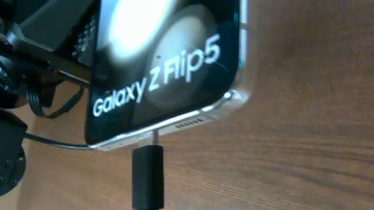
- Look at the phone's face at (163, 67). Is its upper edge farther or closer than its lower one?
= Farther
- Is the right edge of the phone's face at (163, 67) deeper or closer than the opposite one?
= Closer
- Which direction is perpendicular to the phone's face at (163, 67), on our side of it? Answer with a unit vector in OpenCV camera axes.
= (-0.65, -0.27, -0.71)
